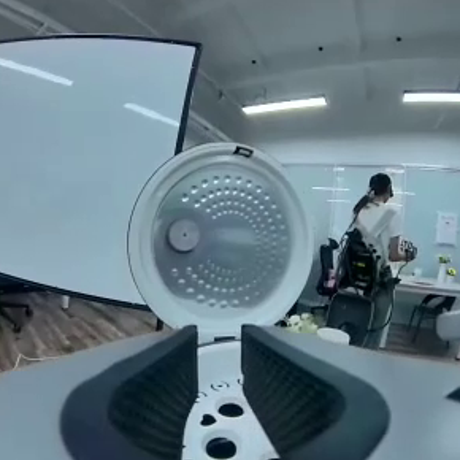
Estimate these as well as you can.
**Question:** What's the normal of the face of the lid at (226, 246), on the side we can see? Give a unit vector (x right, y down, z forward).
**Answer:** [0.40, 0.00, -0.91]

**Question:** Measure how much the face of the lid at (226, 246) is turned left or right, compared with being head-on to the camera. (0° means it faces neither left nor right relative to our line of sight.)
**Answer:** right by 23 degrees

